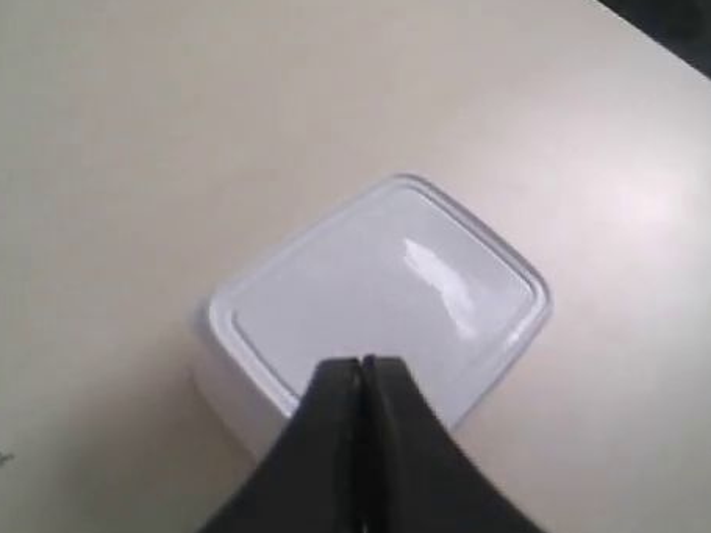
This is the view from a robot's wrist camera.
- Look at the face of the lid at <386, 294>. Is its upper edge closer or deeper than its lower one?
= deeper
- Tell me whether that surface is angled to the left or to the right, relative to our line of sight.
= right
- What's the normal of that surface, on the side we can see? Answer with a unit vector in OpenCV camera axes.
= x=0.31, y=-0.59, z=-0.75
